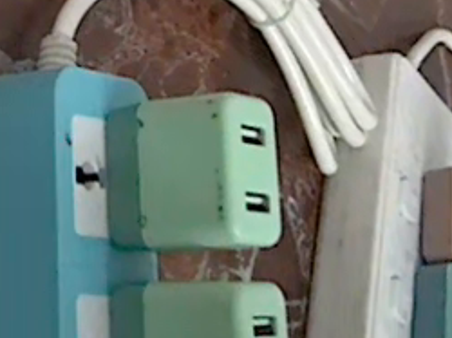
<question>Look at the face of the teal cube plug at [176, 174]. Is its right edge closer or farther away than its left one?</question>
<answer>closer</answer>
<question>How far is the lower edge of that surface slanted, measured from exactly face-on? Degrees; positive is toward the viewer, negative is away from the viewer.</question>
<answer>4</answer>
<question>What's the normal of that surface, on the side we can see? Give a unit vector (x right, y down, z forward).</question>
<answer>x=-0.54, y=-0.05, z=-0.84</answer>
